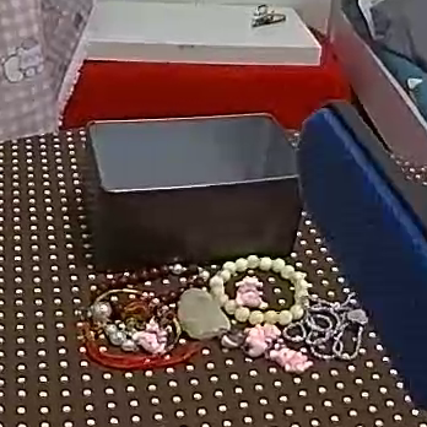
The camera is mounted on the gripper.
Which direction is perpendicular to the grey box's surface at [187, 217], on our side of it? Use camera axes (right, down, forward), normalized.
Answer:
(0.27, 0.56, -0.78)
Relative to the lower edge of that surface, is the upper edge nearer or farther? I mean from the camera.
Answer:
nearer
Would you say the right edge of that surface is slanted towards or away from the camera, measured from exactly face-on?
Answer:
away
